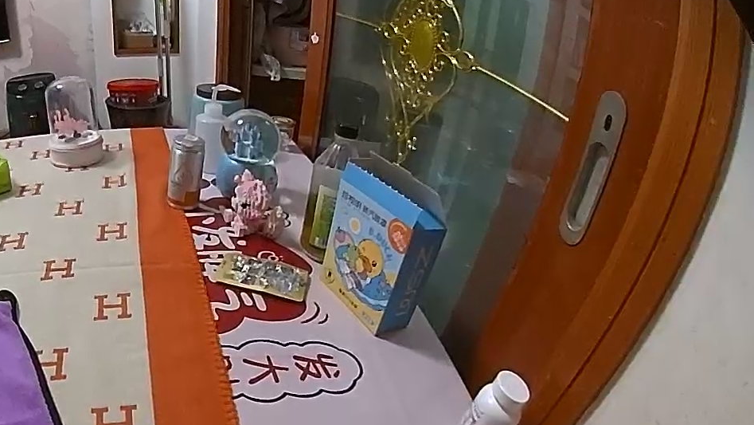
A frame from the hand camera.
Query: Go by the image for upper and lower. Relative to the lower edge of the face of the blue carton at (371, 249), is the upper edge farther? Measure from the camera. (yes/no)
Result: no
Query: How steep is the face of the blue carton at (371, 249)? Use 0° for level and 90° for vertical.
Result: 89°
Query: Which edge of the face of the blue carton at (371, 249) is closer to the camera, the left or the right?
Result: right
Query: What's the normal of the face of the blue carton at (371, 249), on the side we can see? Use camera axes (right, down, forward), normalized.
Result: (-0.68, 0.09, -0.73)
